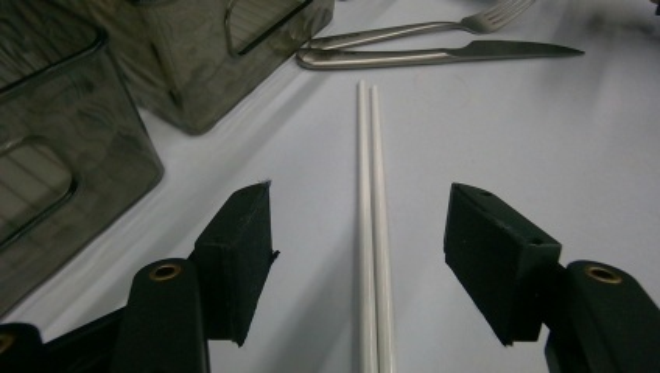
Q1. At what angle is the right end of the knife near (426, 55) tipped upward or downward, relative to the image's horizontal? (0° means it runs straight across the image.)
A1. 4 degrees up

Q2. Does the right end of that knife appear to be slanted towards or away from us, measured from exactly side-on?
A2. away

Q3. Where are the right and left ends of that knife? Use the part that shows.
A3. (584, 46) and (297, 63)

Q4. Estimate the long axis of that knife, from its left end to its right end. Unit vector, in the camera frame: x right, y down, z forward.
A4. [0.96, -0.15, 0.22]

